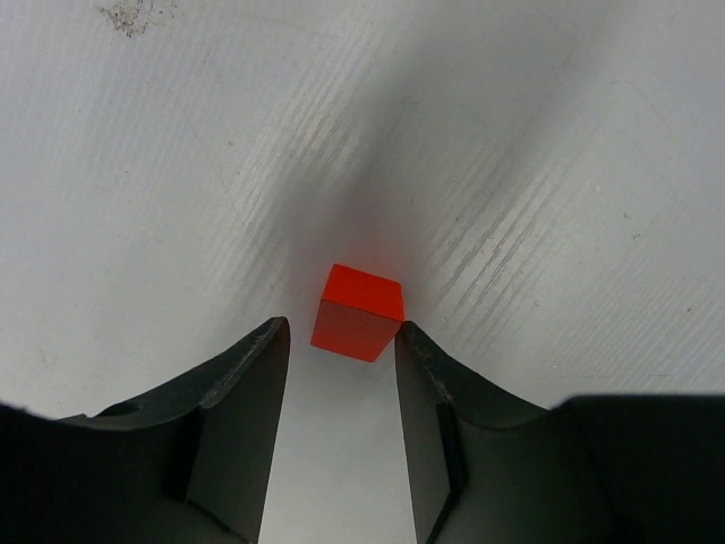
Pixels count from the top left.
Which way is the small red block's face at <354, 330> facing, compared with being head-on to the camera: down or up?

Down

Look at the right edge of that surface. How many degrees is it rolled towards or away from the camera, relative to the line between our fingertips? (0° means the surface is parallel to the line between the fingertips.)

10° towards the camera

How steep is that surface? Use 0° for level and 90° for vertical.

32°

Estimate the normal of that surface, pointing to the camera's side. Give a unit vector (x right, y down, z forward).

(-0.17, 0.75, -0.64)

